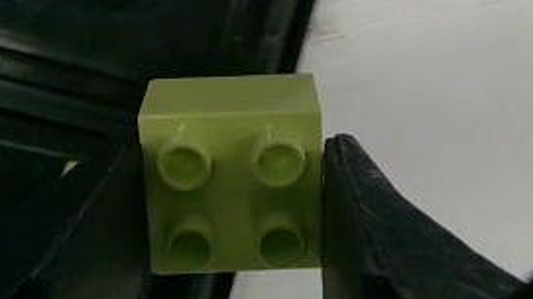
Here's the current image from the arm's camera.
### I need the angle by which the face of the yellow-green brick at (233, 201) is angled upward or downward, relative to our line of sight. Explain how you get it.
Normal (right, down, forward): x=0.02, y=0.49, z=-0.87
Result: Downward by 33°

